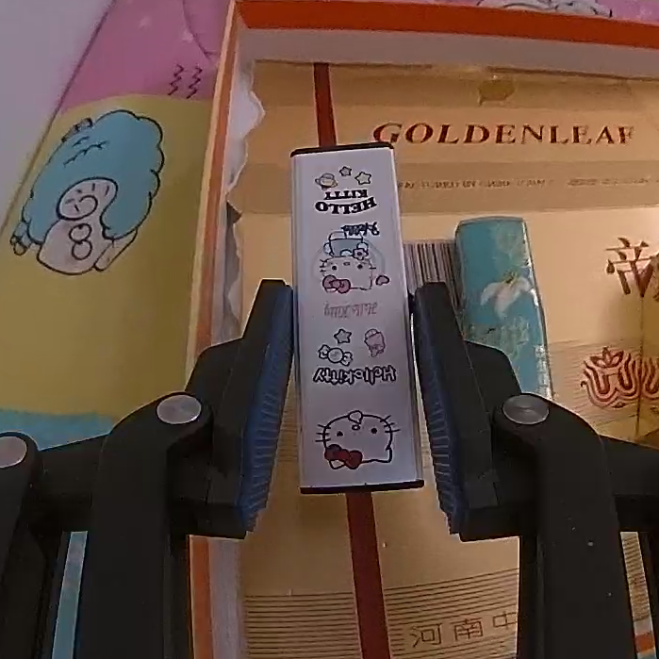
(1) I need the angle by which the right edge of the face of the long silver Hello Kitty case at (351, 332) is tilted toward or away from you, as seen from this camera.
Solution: 4 degrees toward.
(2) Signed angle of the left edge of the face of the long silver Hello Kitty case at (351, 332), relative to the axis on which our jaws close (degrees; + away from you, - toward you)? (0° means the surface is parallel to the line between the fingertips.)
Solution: 4
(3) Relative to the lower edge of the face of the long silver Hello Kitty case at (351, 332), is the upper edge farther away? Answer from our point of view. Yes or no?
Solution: Yes.
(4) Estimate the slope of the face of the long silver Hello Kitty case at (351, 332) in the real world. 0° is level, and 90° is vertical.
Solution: 18 degrees.
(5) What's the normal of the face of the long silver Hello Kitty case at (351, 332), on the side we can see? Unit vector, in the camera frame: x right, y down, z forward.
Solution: [-0.10, -0.20, -0.97]
